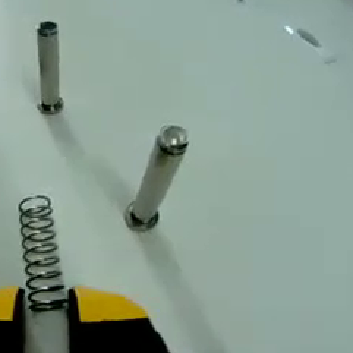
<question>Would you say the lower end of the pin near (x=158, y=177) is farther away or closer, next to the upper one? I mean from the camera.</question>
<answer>Farther away</answer>
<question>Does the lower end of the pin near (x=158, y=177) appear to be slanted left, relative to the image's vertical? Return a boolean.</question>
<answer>True</answer>
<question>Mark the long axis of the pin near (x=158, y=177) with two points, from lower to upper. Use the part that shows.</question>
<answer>(x=135, y=229) and (x=178, y=125)</answer>
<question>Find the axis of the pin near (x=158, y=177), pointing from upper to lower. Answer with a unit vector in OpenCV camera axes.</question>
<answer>x=-0.28, y=0.58, z=0.76</answer>
